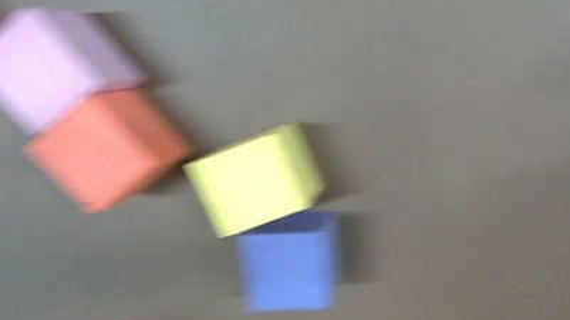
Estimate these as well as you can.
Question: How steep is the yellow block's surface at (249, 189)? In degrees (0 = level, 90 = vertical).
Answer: 0 degrees

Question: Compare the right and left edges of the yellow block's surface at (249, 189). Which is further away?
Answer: left

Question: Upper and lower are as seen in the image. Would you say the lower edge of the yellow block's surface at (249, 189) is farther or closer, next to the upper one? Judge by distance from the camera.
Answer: farther

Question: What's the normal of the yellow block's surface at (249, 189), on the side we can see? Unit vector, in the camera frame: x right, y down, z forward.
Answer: (-0.22, 0.20, -0.95)

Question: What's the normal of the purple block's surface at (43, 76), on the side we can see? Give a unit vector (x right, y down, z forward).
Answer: (-0.23, 0.20, -0.95)

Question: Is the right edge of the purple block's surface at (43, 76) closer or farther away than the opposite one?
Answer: closer

